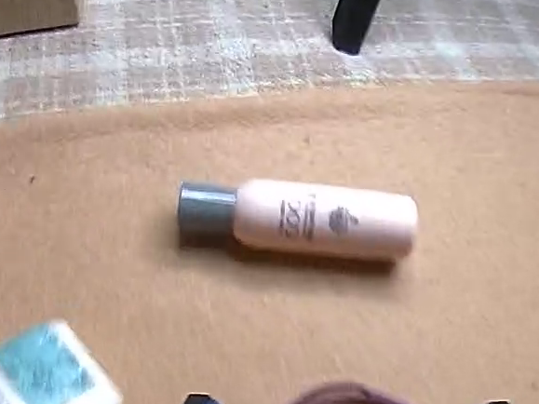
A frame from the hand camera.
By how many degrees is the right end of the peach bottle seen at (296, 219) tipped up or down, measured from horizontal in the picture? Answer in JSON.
{"direction": "down", "degrees": 6}
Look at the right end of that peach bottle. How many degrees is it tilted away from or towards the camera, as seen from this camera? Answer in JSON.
{"direction": "away", "degrees": 3}
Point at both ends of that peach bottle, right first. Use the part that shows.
(416, 231) and (177, 207)
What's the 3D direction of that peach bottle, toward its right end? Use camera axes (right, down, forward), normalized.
[1.00, 0.10, 0.00]
